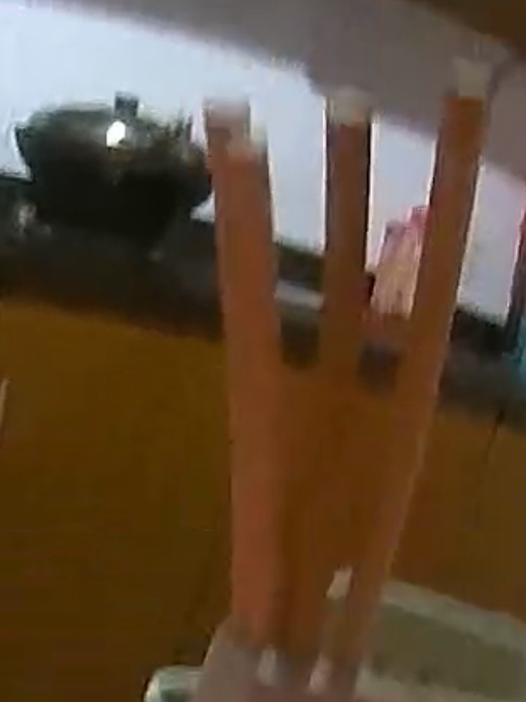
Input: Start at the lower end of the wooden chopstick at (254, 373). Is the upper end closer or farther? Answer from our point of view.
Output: Closer.
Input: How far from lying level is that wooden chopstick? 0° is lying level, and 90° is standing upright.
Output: 61°.
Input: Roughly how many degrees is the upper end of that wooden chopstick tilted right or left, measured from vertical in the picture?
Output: 3° left.
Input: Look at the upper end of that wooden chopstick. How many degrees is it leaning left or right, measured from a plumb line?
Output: 16° left.
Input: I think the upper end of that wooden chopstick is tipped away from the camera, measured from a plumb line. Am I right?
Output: Nope.
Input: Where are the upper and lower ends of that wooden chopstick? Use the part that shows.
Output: (228, 103) and (258, 647)
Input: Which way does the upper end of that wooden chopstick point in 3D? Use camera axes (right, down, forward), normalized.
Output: x=-0.01, y=-0.87, z=-0.49
